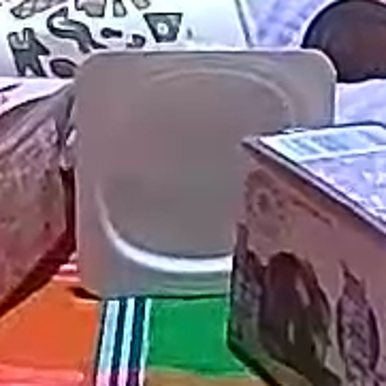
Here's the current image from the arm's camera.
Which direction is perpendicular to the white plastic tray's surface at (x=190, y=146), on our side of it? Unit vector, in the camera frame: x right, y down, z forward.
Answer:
[0.19, 0.19, -0.96]
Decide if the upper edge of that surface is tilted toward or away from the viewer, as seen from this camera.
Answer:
Toward.
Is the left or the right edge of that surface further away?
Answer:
Right.
